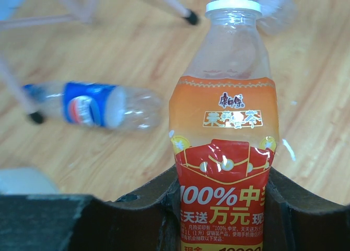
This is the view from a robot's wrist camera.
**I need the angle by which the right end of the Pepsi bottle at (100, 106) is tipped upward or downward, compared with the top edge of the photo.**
7° down

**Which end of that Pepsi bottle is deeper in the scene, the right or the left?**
left

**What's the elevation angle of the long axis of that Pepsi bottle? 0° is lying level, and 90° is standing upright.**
3°

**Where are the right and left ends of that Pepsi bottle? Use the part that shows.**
(160, 114) and (22, 96)

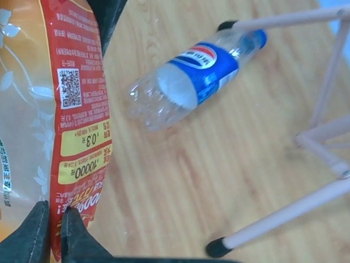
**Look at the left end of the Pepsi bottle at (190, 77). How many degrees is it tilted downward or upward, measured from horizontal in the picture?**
36° down

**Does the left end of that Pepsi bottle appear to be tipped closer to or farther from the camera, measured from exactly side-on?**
closer

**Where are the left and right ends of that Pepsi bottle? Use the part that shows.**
(132, 120) and (260, 26)

